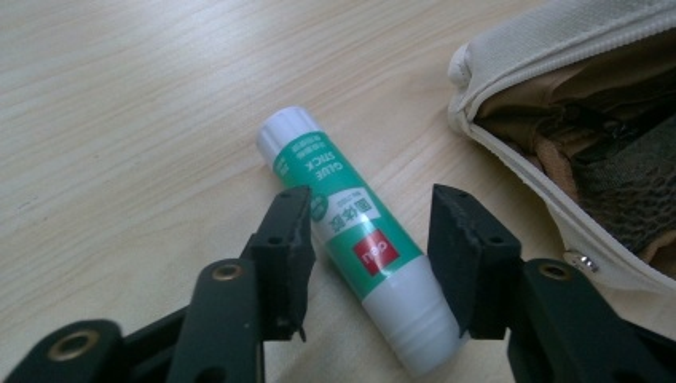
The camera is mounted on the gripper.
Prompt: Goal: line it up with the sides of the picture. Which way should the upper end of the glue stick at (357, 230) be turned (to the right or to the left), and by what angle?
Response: Turn it 35 degrees right.

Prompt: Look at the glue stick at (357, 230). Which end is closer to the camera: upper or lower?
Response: Lower.

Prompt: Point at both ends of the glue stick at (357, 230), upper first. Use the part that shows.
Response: (277, 112) and (446, 359)

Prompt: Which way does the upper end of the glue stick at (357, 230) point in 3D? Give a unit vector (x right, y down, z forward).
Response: x=-0.53, y=-0.76, z=0.36

